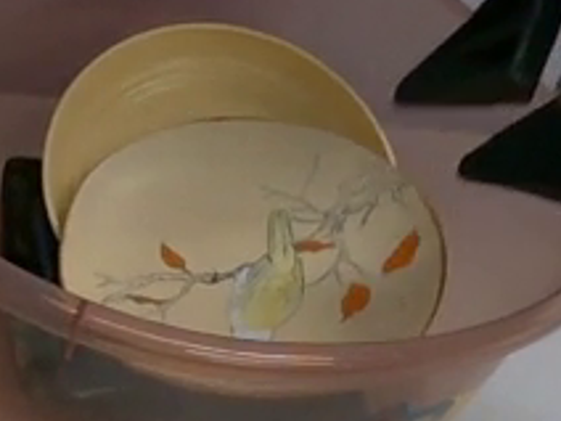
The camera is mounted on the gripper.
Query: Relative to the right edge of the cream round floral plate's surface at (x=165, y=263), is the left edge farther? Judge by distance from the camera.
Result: no
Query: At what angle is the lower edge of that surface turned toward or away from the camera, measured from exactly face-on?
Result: 42 deg toward
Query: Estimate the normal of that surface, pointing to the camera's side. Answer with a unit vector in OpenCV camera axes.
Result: [0.40, -0.66, -0.64]
